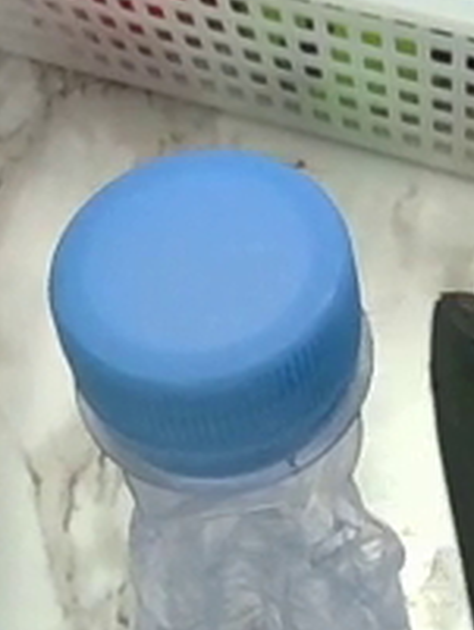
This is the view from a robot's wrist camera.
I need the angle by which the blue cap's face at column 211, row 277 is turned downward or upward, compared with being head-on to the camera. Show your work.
Normal (right, down, forward): [-0.12, -0.46, -0.88]
Result: upward by 29 deg
